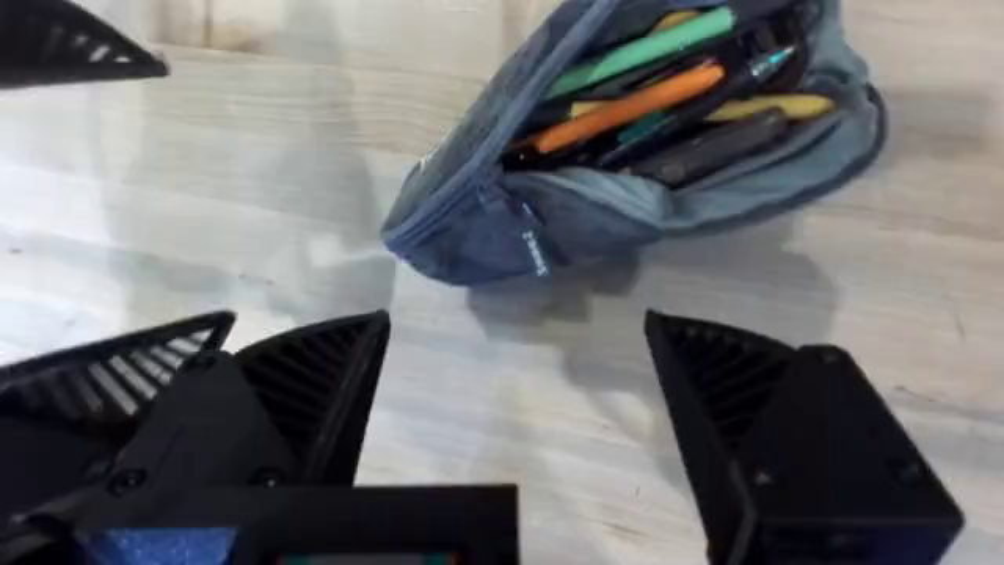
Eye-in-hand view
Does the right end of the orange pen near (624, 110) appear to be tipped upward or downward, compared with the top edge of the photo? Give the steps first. Ends: right (724, 70); left (534, 146)
Result: upward
